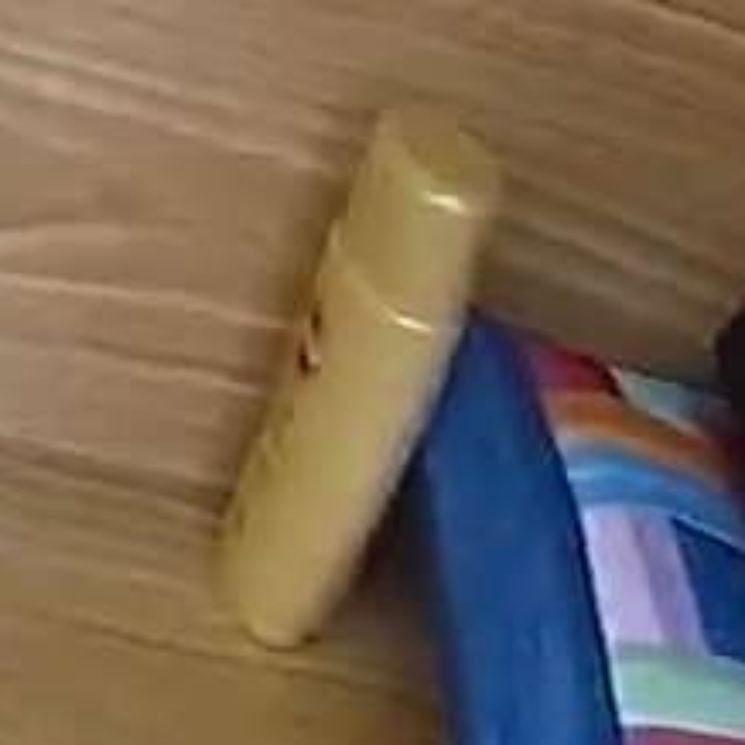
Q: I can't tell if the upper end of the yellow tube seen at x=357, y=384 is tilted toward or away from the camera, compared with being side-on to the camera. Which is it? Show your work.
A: Ends: upper x=453, y=120; lower x=249, y=644
Axis, lower to upper (right, down, forward): x=0.34, y=-0.83, z=-0.45
Result: Toward
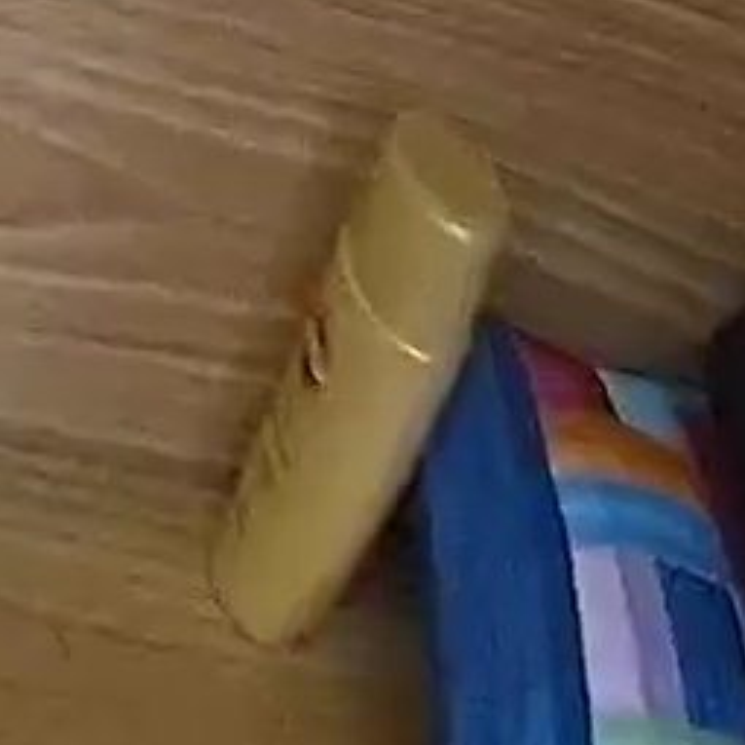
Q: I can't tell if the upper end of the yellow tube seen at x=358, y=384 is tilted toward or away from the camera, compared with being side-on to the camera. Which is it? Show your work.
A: Ends: upper x=457, y=124; lower x=242, y=637
Axis, lower to upper (right, down, forward): x=0.35, y=-0.78, z=-0.51
Result: Toward
